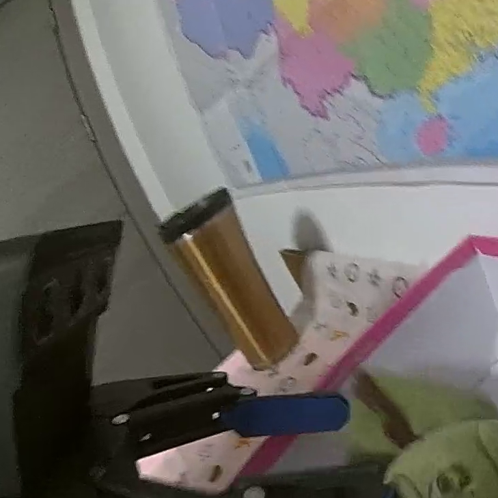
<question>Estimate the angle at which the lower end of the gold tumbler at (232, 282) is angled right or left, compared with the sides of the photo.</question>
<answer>Right by 31°</answer>
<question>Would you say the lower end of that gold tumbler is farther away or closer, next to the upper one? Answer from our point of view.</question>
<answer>Farther away</answer>
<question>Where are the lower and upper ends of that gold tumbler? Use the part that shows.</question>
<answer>(282, 359) and (187, 203)</answer>
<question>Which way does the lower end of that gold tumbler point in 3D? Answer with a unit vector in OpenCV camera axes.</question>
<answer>(0.48, 0.82, 0.31)</answer>
